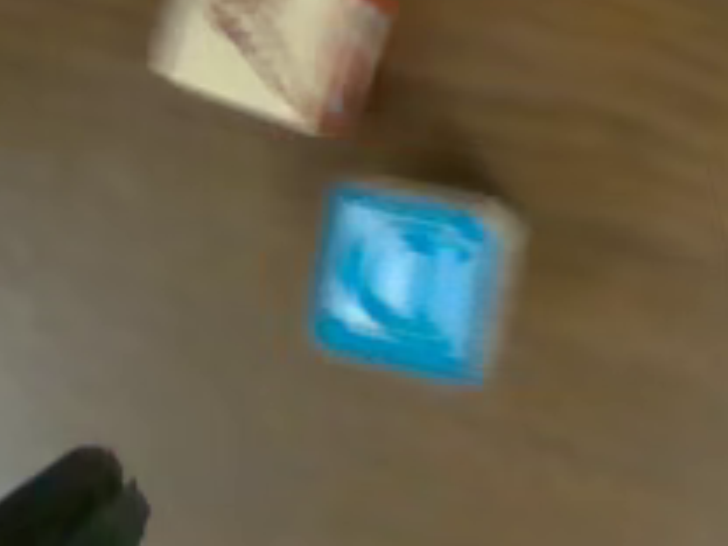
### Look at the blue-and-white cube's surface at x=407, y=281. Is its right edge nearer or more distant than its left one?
Nearer.

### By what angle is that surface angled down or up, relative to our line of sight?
8 degrees down.

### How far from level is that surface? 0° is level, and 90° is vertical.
1 degree.

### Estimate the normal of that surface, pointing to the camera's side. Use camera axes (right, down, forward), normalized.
x=-0.28, y=0.13, z=-0.95

